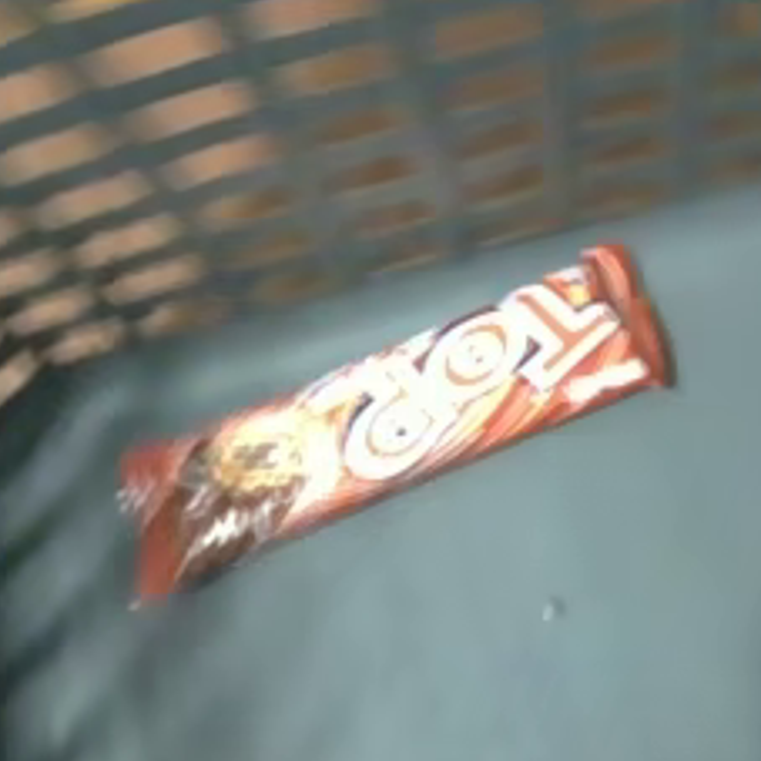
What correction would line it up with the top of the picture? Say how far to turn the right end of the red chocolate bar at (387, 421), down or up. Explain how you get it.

Ends: right (651, 308); left (115, 536)
Result: turn it down by 23°

